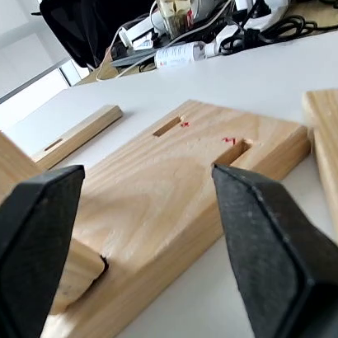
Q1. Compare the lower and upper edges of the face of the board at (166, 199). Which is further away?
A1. Upper

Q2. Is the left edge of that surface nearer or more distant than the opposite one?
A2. More distant

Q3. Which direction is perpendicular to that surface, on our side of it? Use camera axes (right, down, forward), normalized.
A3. x=-0.32, y=-0.73, z=-0.61

